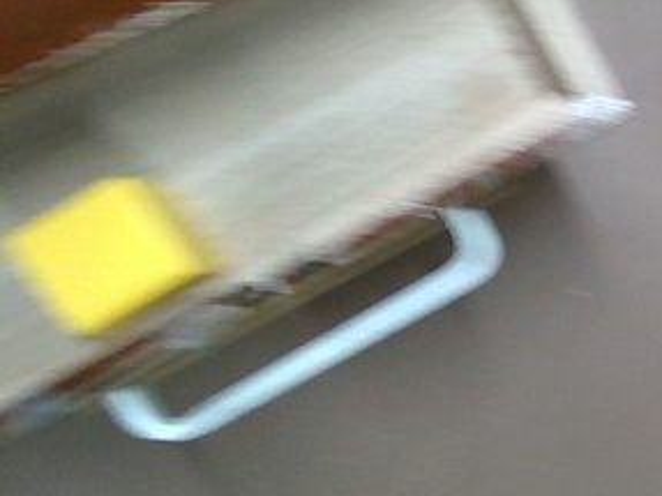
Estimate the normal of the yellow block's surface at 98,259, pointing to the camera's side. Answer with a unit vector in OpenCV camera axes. [-0.32, -0.06, -0.95]
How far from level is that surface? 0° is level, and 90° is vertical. 8°
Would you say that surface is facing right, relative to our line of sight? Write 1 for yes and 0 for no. 0
